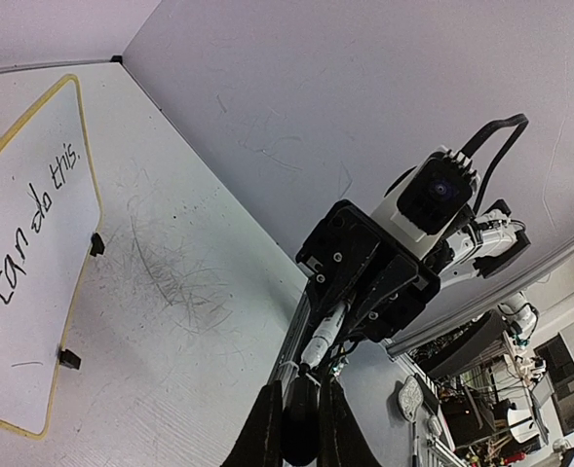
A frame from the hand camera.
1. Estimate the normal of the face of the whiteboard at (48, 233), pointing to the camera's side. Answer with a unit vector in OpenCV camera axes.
x=0.98, y=0.08, z=0.20
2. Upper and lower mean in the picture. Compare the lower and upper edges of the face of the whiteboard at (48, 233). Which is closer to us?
Upper
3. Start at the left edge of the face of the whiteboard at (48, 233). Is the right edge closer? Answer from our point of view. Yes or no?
No
